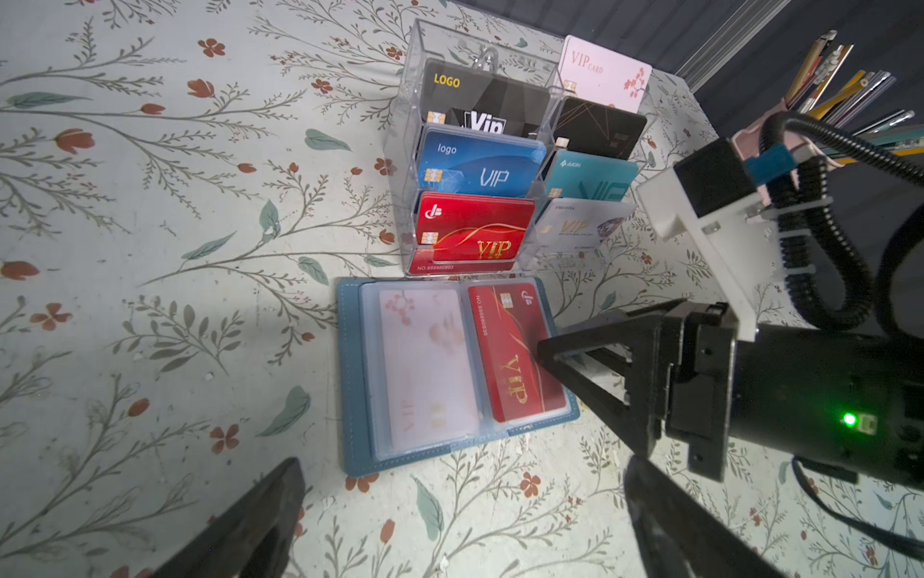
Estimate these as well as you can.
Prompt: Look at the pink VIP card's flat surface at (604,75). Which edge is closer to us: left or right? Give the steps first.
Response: Normal (right, down, forward): [0.41, 0.46, -0.79]
Result: The left edge.

